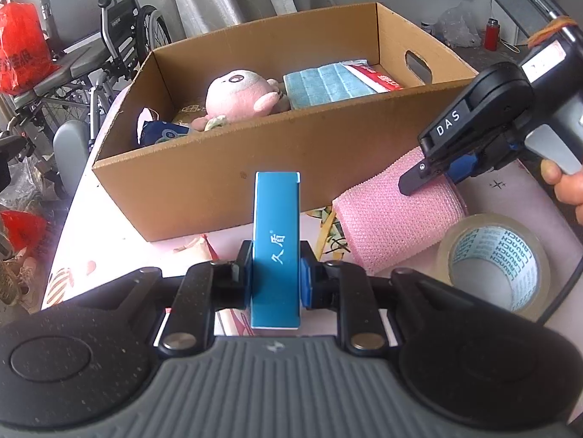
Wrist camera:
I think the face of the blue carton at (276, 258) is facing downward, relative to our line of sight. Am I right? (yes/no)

no

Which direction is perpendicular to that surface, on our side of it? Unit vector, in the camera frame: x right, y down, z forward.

[0.02, -0.35, -0.94]

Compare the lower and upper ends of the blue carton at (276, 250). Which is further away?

the upper end

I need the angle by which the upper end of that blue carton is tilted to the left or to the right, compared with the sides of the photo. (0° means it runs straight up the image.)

1° to the right

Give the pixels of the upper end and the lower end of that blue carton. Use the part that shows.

(278, 171) and (274, 329)

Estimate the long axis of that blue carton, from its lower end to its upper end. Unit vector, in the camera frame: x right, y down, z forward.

[0.00, -0.94, 0.35]

